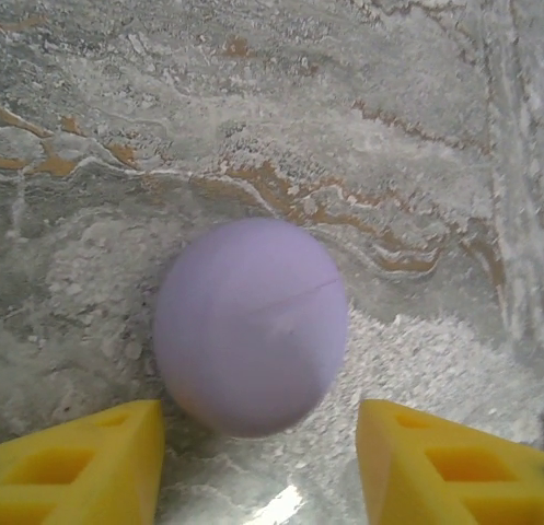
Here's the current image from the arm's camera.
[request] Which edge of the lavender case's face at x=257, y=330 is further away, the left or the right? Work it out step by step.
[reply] Normal (right, down, forward): x=0.50, y=-0.07, z=-0.86
Result: Right
